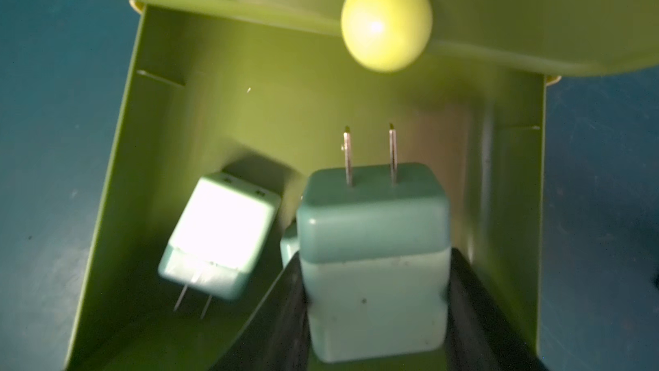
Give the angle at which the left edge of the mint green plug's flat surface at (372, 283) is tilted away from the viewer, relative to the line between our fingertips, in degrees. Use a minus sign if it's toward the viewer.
-4
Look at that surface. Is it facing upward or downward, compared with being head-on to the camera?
Downward.
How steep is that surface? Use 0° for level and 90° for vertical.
16°.
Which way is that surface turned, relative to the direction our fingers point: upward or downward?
Upward.
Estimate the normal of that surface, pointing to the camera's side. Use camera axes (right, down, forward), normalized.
x=-0.06, y=0.34, z=-0.94
